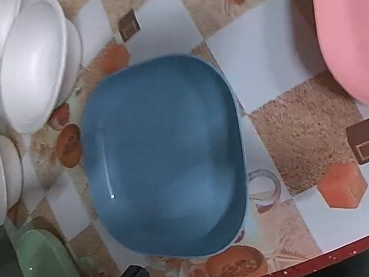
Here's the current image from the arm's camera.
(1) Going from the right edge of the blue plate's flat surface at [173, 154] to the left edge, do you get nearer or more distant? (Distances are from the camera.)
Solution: More distant.
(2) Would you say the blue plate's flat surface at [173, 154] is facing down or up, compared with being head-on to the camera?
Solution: Down.
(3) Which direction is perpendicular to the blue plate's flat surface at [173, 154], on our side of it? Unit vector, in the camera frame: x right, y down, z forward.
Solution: (-0.49, 0.11, -0.86)
